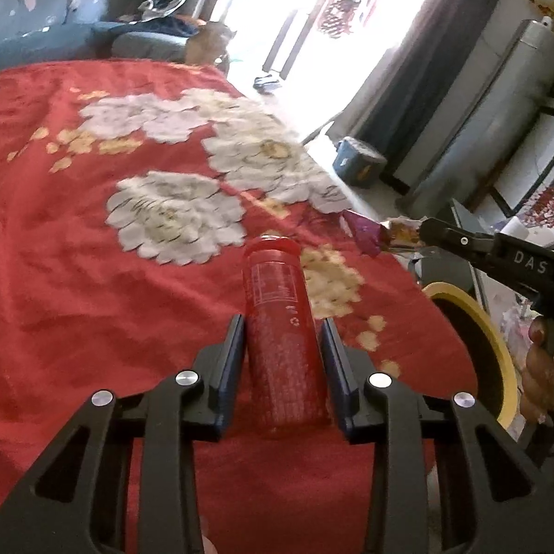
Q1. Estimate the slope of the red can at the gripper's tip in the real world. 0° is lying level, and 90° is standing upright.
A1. 2 degrees

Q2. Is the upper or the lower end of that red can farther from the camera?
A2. the upper end

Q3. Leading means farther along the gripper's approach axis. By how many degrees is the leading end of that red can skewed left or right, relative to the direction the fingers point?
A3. left by 7 degrees

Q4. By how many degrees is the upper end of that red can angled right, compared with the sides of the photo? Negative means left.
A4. -7

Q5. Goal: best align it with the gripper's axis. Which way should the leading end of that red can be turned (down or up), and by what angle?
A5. turn it down by 31 degrees

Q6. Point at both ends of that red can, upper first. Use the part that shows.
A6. (270, 235) and (292, 429)

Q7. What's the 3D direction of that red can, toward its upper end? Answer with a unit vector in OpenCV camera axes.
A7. [-0.09, -0.77, 0.63]

